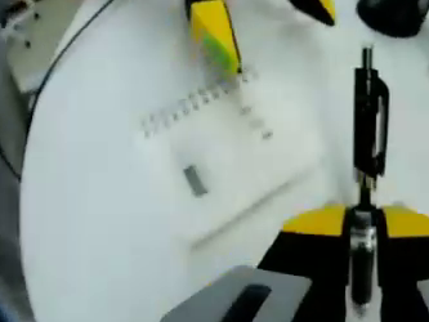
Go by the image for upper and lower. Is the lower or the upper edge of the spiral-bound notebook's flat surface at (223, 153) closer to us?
The lower edge
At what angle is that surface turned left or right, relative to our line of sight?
Left by 10°
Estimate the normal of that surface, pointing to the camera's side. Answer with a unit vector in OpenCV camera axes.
[-0.19, -0.39, -0.90]
